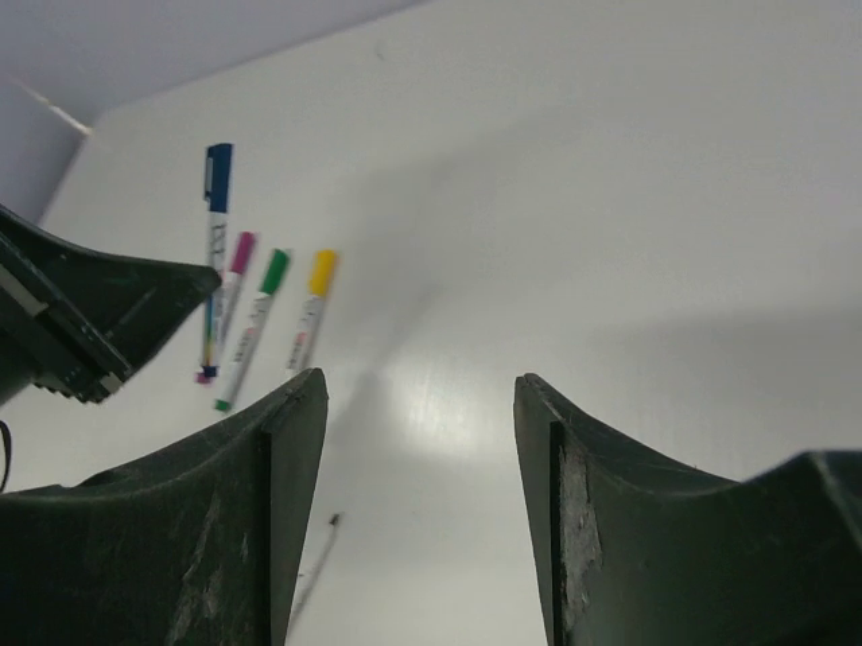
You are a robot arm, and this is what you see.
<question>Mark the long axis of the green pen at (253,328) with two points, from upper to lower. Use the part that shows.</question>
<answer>(283,250) and (221,410)</answer>
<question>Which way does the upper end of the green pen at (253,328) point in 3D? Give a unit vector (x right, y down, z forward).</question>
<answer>[0.24, -0.91, 0.34]</answer>
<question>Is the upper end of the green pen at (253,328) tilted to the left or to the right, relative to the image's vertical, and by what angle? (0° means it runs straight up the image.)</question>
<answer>to the right by 21°</answer>
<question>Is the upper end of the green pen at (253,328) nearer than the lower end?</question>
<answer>no</answer>
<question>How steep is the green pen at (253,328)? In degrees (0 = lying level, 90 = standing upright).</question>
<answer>0°</answer>
